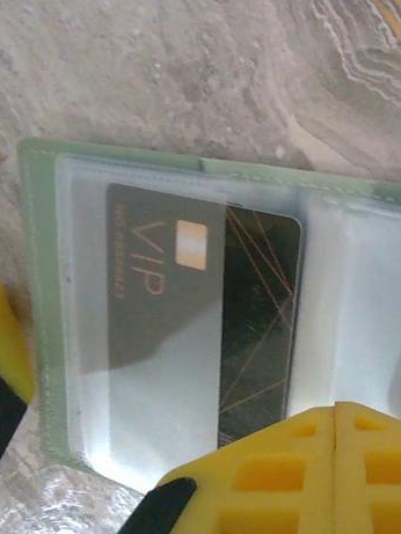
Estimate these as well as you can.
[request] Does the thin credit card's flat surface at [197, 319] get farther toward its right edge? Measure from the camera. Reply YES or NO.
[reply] NO
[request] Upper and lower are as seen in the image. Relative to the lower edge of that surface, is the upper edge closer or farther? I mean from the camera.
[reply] Closer
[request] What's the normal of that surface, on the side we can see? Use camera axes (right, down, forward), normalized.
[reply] (-0.62, 0.19, -0.76)
